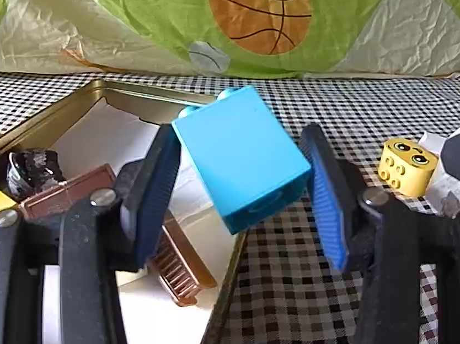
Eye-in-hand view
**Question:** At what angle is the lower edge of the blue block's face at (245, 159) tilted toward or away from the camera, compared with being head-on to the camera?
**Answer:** Toward by 23 deg.

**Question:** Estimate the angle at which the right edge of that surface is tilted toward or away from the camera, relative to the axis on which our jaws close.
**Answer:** Toward by 4 deg.

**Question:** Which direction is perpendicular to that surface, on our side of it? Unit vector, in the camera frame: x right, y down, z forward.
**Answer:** [-0.08, -0.36, -0.93]

